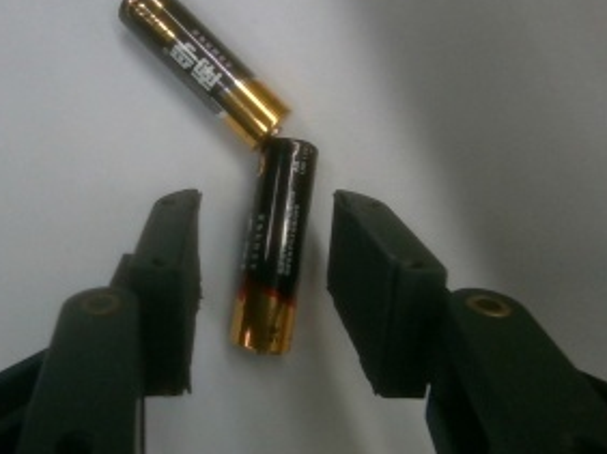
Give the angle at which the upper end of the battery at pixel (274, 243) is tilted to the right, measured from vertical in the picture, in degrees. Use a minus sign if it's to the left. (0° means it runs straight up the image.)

9

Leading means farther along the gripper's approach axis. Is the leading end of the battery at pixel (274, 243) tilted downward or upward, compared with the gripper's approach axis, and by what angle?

66° up.

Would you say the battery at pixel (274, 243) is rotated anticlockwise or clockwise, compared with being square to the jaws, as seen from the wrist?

Clockwise.

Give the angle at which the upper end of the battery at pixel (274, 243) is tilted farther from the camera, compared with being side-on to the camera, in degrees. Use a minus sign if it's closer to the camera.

3

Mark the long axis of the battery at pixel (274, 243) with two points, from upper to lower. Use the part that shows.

(291, 138) and (256, 352)

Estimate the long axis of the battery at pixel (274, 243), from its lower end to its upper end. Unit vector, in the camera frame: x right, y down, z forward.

[0.16, -0.98, 0.09]

